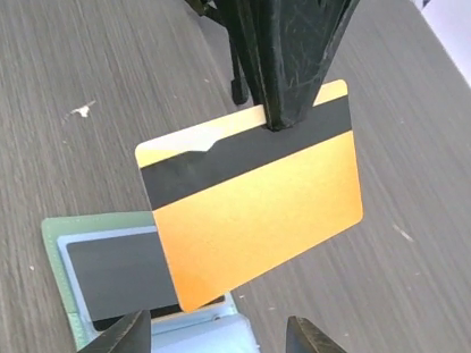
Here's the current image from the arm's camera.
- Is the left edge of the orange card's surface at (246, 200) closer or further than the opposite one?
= closer
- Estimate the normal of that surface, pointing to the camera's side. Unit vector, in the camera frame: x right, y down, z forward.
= (0.56, 0.02, -0.83)
